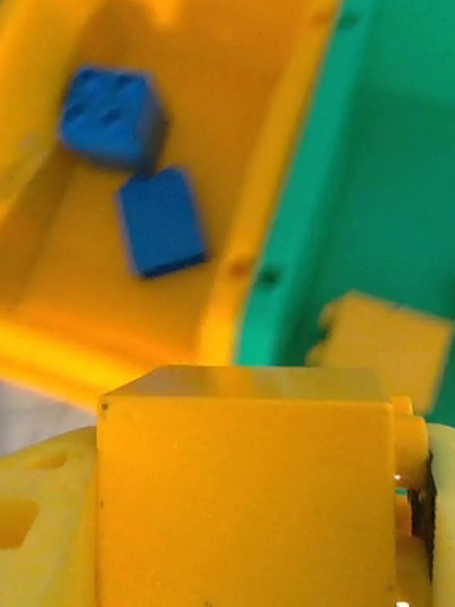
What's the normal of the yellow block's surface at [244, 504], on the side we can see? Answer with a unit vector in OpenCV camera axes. (-0.07, 0.10, -0.99)
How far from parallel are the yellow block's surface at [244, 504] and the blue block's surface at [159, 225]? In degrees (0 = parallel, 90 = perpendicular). 17°
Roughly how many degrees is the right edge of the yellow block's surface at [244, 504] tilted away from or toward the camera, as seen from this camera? Toward by 2°
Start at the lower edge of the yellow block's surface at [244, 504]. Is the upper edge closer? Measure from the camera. Yes
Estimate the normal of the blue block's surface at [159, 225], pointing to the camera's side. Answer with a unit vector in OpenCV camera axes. (-0.16, -0.18, -0.97)
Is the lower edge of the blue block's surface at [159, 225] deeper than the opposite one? No
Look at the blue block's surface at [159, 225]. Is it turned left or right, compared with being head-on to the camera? Left
